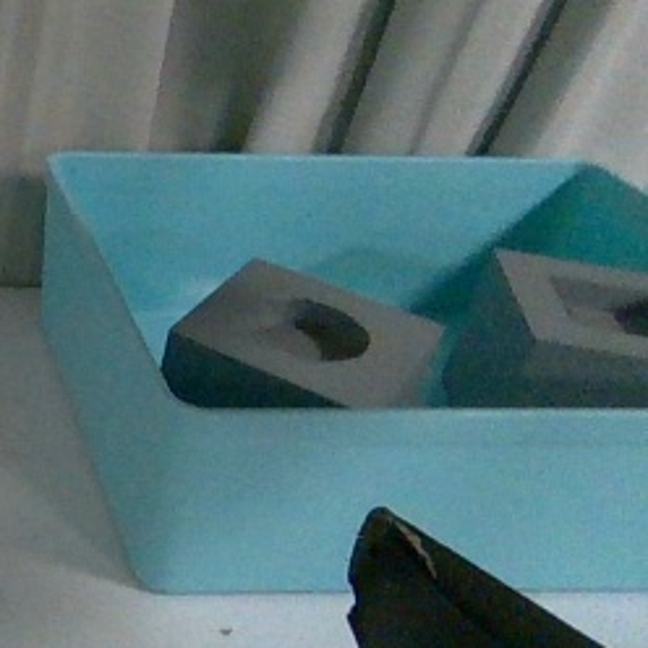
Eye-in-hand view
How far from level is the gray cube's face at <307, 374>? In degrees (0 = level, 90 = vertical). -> 1 deg
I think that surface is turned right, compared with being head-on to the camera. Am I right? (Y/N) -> Y
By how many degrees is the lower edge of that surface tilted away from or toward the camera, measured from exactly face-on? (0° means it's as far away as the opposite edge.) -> 56 deg toward
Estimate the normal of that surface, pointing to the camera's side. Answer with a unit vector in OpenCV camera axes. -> (0.26, -0.82, -0.51)
